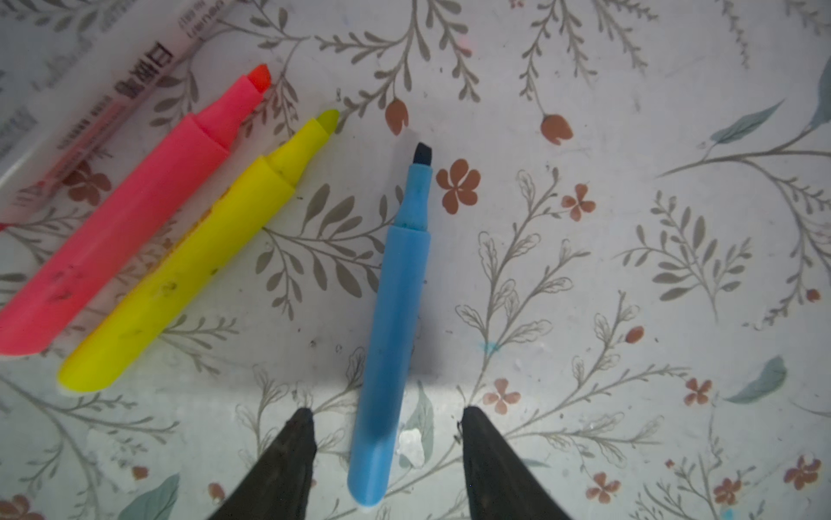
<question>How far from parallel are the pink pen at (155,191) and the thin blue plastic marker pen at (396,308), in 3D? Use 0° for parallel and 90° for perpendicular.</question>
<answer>37°</answer>
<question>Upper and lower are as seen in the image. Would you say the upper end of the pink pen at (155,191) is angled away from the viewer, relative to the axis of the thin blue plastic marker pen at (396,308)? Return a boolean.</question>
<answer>false</answer>
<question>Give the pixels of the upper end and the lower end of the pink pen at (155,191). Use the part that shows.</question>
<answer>(269,70) and (4,355)</answer>
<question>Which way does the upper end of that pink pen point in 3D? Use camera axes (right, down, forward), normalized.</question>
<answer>x=0.73, y=-0.69, z=0.02</answer>
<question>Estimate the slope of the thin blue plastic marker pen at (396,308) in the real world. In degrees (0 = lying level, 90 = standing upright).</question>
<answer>2°</answer>
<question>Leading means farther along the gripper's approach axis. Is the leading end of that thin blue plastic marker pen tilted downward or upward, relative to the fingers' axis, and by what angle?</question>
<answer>69° upward</answer>
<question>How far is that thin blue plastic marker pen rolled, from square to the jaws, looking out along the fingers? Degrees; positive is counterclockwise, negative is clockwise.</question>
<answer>-11</answer>
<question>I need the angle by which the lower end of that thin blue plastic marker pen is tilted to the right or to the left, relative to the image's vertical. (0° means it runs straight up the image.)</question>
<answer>10° to the left</answer>
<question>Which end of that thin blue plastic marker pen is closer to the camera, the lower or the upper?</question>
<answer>the upper end</answer>
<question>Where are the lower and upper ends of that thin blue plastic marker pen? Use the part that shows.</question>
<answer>(361,505) and (423,143)</answer>
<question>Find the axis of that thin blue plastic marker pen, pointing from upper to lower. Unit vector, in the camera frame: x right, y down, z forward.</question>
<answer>x=-0.18, y=0.98, z=0.10</answer>
